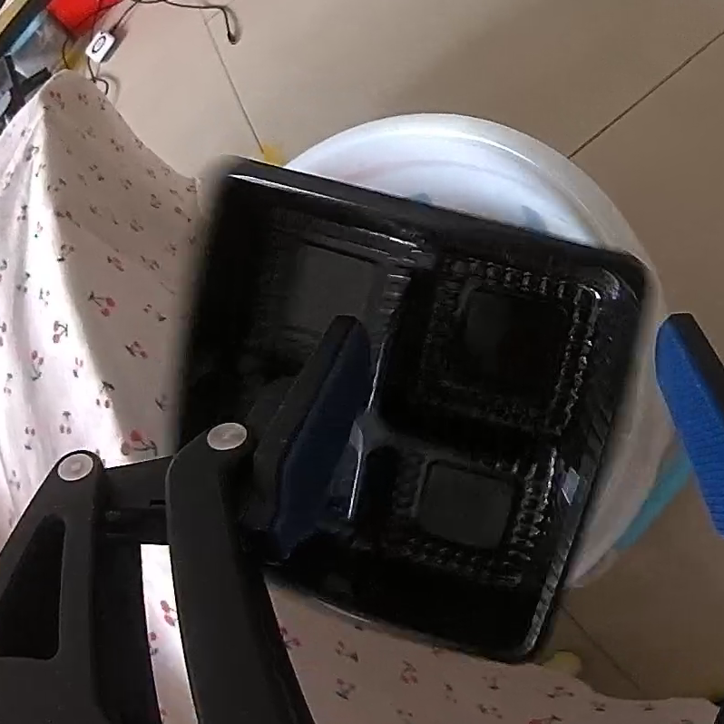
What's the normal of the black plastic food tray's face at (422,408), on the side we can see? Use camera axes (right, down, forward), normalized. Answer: [-0.22, 0.23, -0.95]
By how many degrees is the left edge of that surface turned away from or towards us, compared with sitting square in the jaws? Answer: 3 degrees towards us
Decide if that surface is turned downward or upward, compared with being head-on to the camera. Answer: downward
